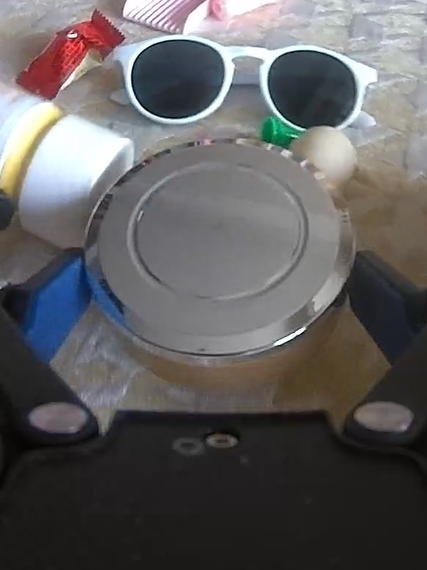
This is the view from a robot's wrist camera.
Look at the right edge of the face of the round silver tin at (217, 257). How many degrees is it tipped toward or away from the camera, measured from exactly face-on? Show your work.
Normal (right, down, forward): [-0.06, -0.45, -0.89]
Result: Toward by 4 degrees
